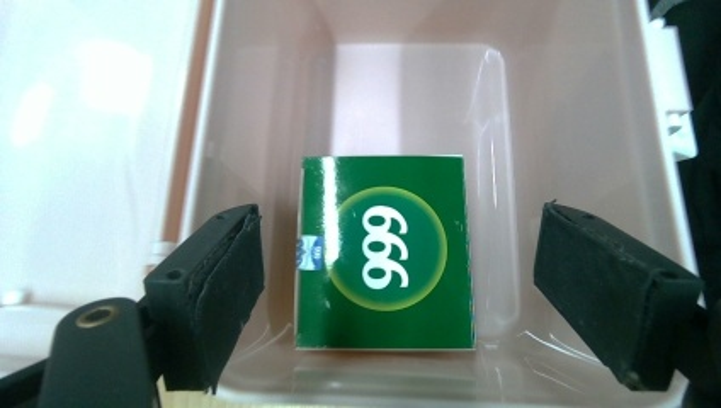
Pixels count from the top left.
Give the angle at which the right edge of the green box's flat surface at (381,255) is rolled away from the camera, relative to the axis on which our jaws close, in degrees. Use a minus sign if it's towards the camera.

-2

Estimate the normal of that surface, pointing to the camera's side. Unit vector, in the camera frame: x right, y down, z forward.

[-0.03, -0.24, -0.97]

